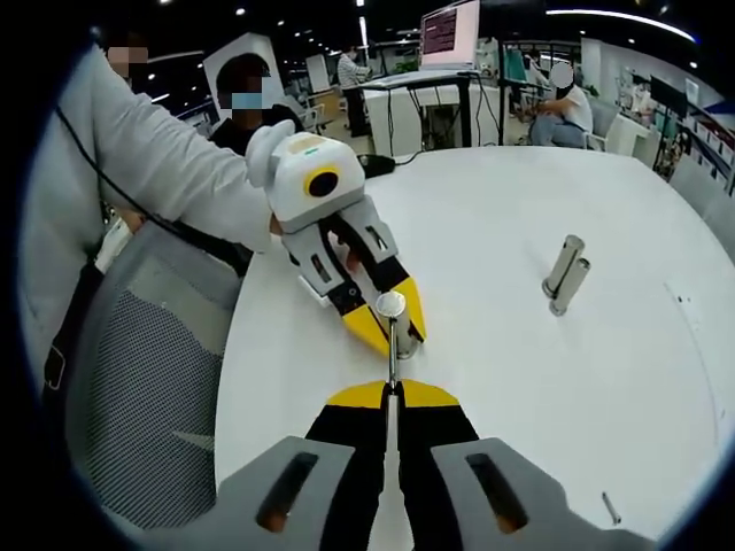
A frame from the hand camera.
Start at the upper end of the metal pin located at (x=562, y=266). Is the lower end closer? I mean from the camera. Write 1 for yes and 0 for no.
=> 0
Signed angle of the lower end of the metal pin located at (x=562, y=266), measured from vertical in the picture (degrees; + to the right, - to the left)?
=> -30
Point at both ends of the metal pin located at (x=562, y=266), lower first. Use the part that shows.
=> (x=545, y=294) and (x=578, y=237)
